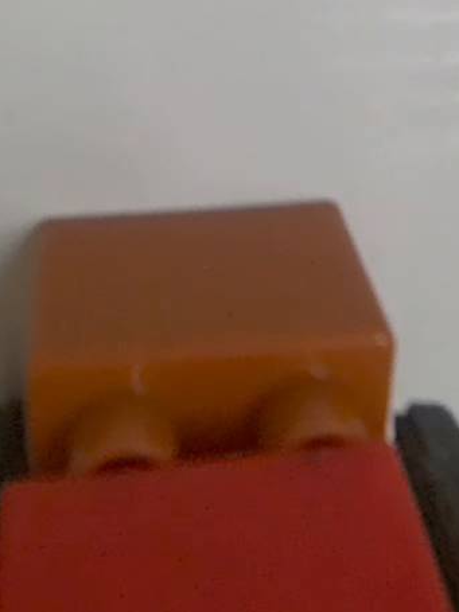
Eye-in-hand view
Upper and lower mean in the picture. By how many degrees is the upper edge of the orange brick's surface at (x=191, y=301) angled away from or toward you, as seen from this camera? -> away by 47°
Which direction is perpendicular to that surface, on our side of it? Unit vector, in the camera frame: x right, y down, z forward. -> [0.04, -0.73, -0.68]
